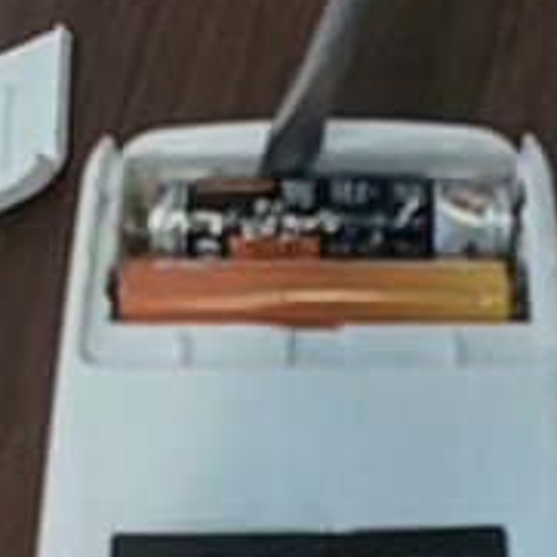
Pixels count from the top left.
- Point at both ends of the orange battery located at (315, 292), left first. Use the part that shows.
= (118, 294) and (512, 290)
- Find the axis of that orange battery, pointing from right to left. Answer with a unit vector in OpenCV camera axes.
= (-1.00, 0.01, 0.02)
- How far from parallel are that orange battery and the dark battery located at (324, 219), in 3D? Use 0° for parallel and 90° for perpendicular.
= 2°.
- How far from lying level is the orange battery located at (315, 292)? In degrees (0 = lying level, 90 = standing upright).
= 27°.
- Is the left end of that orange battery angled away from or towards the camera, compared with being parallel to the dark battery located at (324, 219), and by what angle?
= Towards by 2°.
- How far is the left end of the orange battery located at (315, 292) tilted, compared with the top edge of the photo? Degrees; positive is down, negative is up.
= 1
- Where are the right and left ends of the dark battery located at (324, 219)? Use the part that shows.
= (515, 219) and (133, 220)
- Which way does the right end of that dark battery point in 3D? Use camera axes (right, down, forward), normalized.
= (1.00, 0.00, -0.05)
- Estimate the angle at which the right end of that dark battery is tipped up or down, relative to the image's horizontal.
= 0°.
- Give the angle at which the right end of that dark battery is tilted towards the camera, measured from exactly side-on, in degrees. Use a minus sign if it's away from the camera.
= 0
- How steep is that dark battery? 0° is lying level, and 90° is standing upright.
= 26°.
